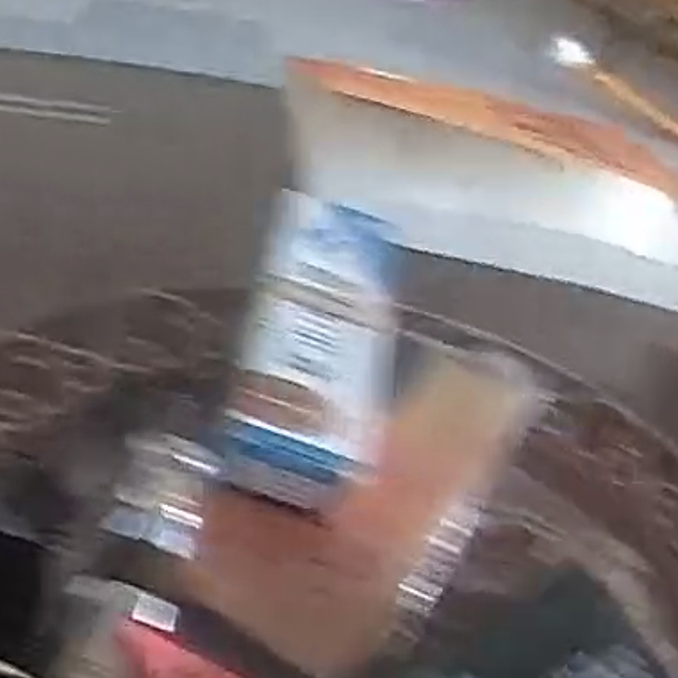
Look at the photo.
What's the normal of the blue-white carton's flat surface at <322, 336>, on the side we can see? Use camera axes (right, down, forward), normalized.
[0.27, -0.76, -0.59]
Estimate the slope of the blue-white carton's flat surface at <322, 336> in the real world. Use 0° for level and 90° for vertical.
3°
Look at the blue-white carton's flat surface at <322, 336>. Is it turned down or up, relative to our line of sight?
up
